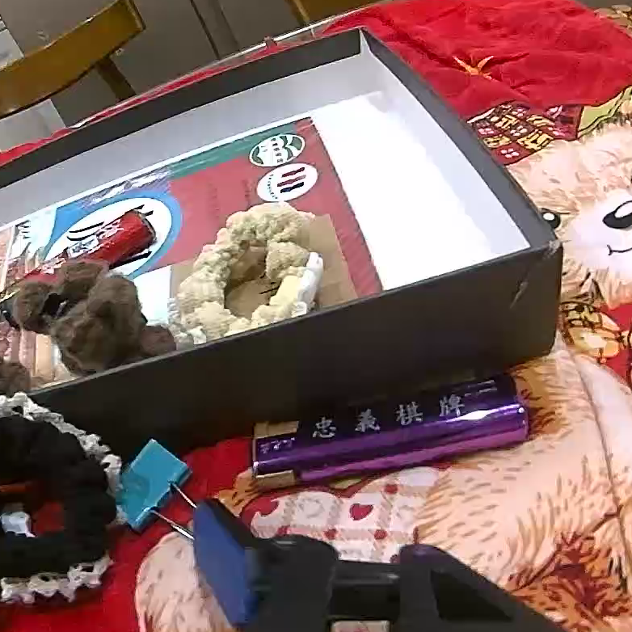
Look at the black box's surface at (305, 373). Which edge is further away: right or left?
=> The right edge.
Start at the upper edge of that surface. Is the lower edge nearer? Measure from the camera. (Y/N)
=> N
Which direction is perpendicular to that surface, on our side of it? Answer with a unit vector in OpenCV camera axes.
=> [0.13, 0.61, -0.78]
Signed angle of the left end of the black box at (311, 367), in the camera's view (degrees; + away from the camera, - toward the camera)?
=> 5
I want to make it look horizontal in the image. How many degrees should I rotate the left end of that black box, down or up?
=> Turn it up by 15°.
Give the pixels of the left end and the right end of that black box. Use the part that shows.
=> (44, 433) and (570, 294)
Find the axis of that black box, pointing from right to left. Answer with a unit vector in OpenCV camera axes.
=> [-0.96, 0.27, 0.05]
